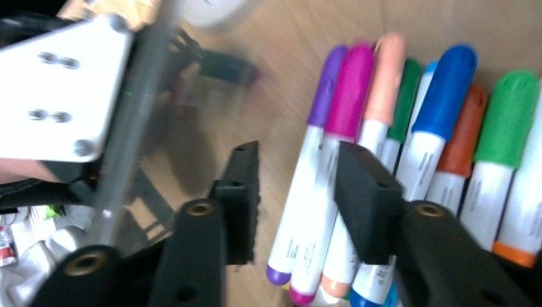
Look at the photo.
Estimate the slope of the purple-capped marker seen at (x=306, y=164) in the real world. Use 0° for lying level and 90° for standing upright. 0 deg
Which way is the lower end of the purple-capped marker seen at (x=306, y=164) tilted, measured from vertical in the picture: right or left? left
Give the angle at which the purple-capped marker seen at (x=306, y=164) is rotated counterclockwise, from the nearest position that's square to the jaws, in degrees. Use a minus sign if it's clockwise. -15
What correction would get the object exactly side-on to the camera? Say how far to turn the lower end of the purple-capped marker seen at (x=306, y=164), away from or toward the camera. 0 deg
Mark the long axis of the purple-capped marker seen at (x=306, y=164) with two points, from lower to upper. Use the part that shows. (x=274, y=284) and (x=337, y=44)
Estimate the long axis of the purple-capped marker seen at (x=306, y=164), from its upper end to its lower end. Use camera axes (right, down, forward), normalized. [-0.25, 0.97, 0.00]
